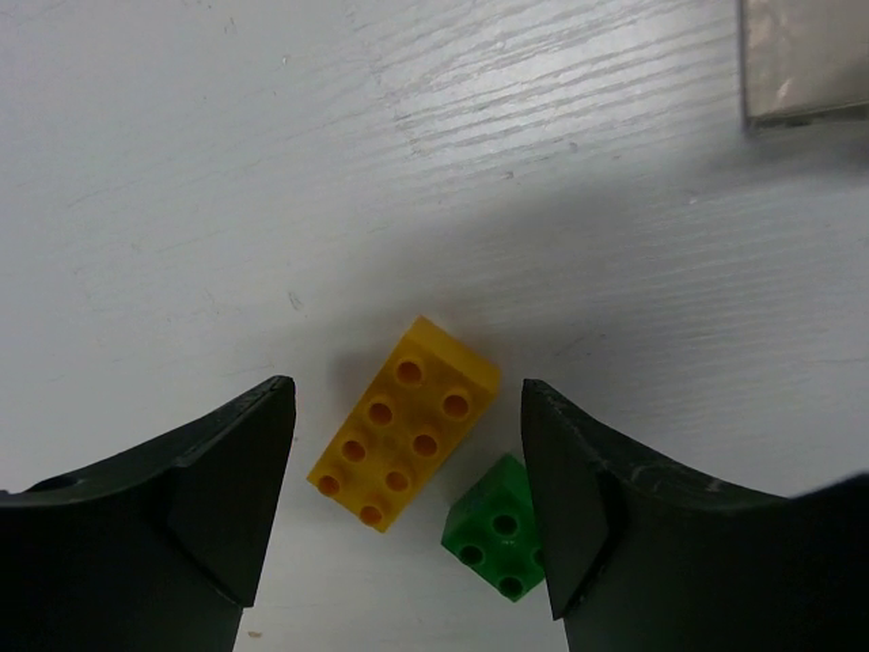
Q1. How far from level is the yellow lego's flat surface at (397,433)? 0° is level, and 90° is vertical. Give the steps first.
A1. Normal (right, down, forward): [-0.19, 0.28, -0.94]
Up: [-0.21, 0.28, -0.94]
Result: 1°

